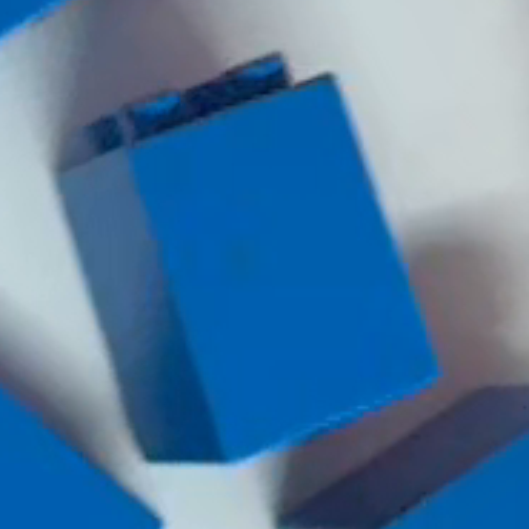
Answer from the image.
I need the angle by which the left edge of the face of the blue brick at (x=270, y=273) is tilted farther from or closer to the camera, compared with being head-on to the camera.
22 deg closer
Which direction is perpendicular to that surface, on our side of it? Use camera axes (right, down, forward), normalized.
[0.37, -0.08, -0.93]
